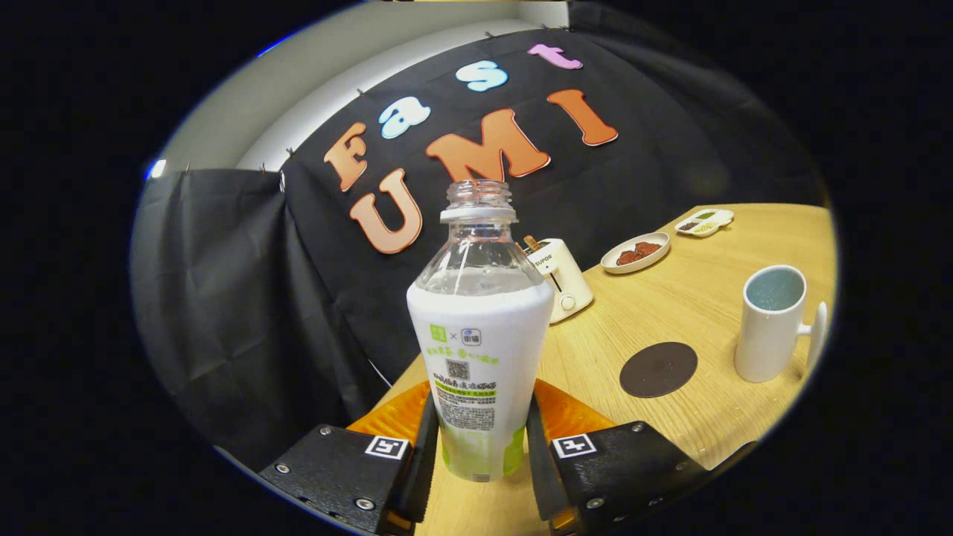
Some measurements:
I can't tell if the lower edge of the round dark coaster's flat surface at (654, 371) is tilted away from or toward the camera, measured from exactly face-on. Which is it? Toward the camera.
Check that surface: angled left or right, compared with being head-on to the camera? Left.
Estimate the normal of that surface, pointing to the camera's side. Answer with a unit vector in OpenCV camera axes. [-0.49, -0.87, -0.08]
